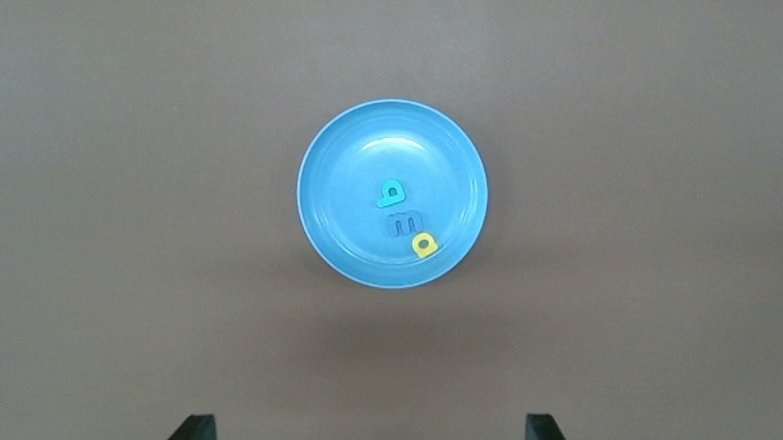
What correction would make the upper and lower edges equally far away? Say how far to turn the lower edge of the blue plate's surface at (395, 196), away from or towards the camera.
Turn it towards the camera by 5°
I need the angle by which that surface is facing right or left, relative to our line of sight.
Left by 2°
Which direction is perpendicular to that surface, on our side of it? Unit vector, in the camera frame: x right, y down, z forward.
(-0.04, 0.14, -0.99)
